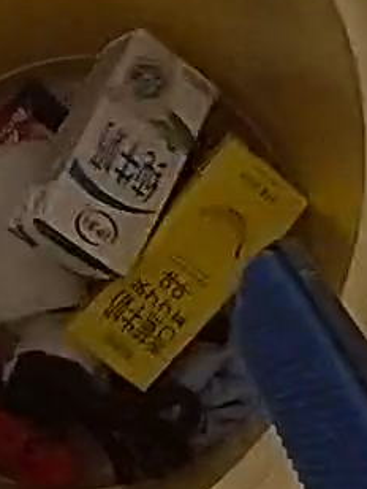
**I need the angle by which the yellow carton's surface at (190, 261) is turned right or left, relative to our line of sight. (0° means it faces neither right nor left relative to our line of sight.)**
Right by 4°

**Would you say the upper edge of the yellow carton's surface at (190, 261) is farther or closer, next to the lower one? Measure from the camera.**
Closer

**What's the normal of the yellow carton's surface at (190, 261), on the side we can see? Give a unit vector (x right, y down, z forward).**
x=0.06, y=0.18, z=-0.98

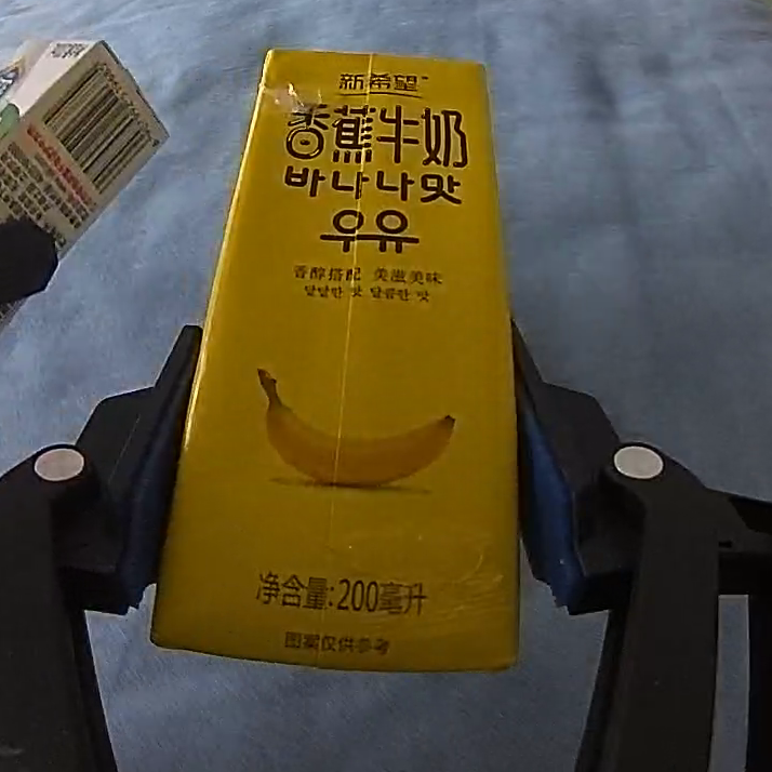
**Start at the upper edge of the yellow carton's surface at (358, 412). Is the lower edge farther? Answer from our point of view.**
No

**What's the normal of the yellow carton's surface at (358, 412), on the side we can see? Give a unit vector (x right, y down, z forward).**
x=0.05, y=-0.42, z=-0.91

